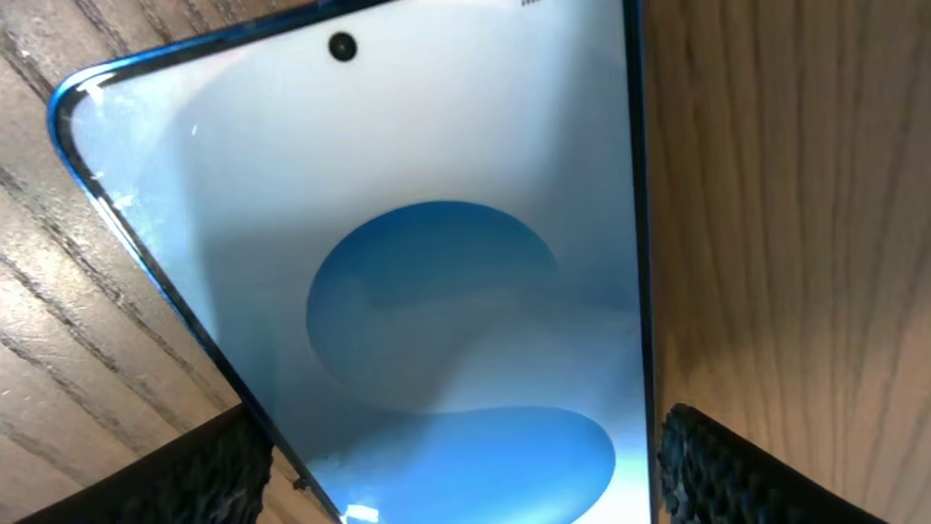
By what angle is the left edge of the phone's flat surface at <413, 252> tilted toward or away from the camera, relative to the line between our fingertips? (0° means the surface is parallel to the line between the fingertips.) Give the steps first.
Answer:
Normal (right, down, forward): [0.14, 0.46, -0.88]
Line between the fingertips: [1.00, 0.01, -0.01]
Result: 9 deg toward
